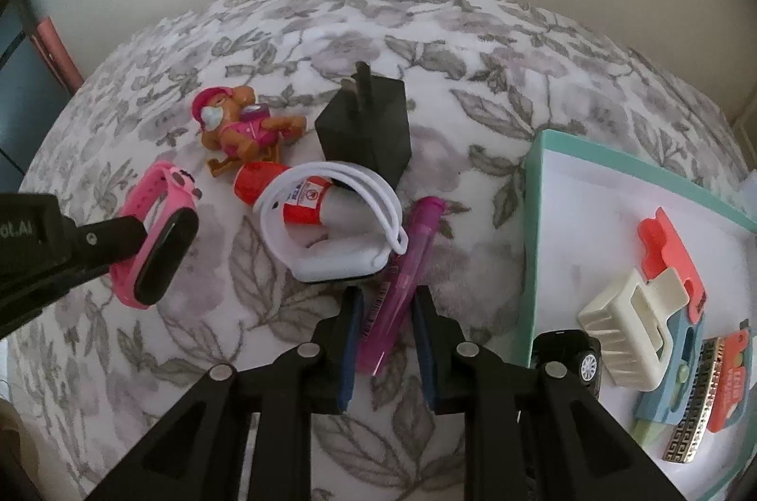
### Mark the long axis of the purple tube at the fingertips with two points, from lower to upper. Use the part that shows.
column 362, row 373 and column 436, row 196

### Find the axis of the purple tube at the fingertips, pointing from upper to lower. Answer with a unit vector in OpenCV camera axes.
x=-0.40, y=0.88, z=-0.26

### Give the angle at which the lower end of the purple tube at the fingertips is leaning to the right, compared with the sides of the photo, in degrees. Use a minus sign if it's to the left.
-23

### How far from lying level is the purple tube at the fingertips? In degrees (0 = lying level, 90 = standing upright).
0°

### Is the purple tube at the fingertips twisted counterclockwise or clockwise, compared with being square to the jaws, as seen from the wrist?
CW

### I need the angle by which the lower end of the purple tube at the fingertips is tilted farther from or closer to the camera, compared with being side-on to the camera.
Closer by 12°

